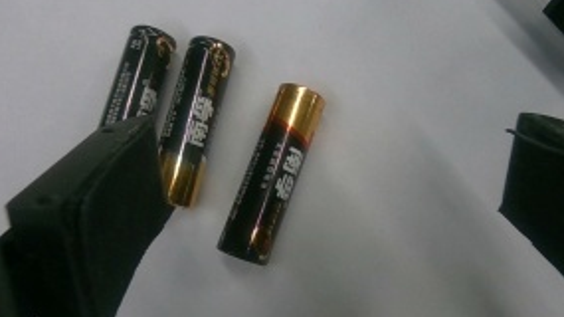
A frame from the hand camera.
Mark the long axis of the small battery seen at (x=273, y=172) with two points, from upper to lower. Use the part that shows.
(x=305, y=88) and (x=240, y=258)
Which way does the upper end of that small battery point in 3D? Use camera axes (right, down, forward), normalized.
(0.35, -0.93, 0.12)
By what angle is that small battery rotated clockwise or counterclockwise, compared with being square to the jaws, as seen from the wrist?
clockwise by 23°
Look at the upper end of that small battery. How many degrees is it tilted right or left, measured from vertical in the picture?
right by 21°
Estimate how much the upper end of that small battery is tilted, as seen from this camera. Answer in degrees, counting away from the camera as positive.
5
